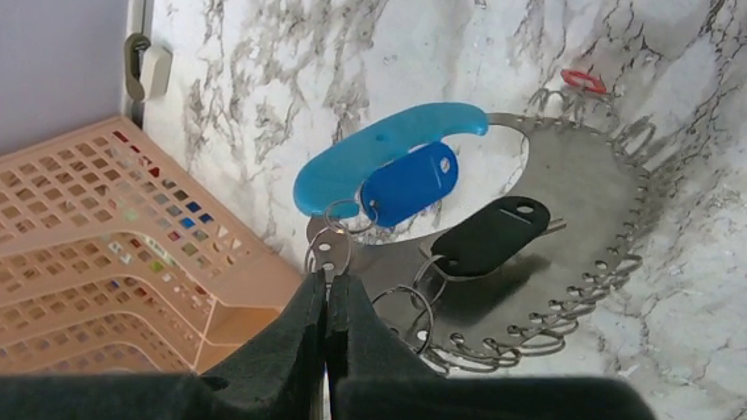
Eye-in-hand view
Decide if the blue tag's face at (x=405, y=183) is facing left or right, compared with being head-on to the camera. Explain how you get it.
Normal (right, down, forward): x=0.51, y=-0.14, z=-0.85
Result: Right
